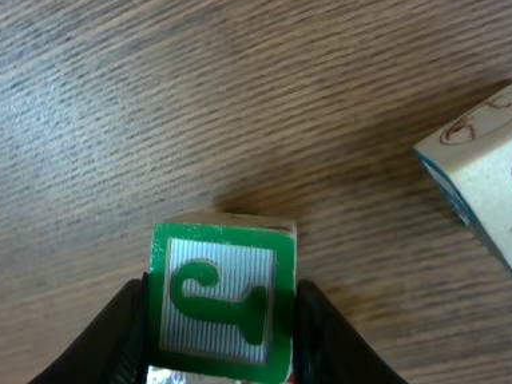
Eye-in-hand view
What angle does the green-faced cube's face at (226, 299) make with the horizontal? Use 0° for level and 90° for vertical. 12°
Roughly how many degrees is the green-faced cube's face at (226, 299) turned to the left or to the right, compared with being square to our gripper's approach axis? 7° to the left
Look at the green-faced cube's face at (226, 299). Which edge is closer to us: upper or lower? the upper edge
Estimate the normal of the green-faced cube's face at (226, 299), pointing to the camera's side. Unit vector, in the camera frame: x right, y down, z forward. x=-0.04, y=0.10, z=-0.99
